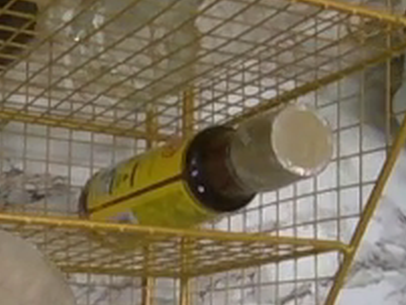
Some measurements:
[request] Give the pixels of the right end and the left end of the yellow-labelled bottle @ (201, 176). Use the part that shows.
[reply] (332, 137) and (82, 212)
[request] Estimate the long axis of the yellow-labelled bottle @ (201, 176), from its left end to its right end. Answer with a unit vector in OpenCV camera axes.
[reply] x=0.64, y=-0.20, z=-0.75
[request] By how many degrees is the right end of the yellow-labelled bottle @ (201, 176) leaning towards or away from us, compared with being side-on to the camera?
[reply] towards us by 50 degrees
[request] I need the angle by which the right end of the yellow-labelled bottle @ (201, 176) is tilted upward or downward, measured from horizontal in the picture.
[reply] upward by 17 degrees
